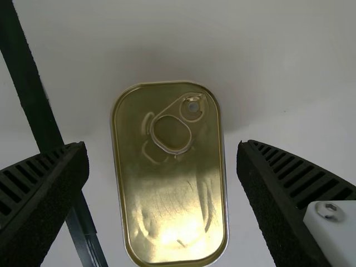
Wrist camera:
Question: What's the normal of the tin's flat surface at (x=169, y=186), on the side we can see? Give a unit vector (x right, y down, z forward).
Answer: x=-0.03, y=0.13, z=-0.99

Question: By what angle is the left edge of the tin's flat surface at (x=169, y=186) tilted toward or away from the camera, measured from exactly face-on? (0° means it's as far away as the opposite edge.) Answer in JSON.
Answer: {"direction": "away", "degrees": 4}

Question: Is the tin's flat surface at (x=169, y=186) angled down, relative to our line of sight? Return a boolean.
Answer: True

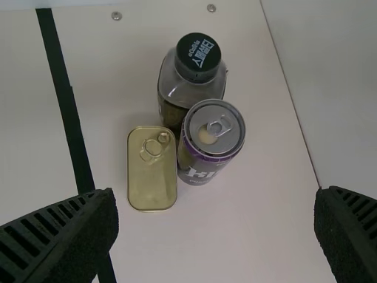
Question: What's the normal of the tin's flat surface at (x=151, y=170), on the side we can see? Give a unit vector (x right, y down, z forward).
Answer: x=0.05, y=-0.29, z=-0.96

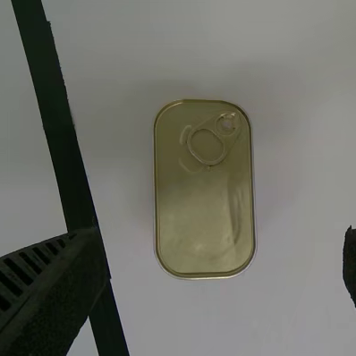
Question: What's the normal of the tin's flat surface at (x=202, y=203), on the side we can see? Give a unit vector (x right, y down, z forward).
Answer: x=-0.11, y=-0.14, z=-0.98

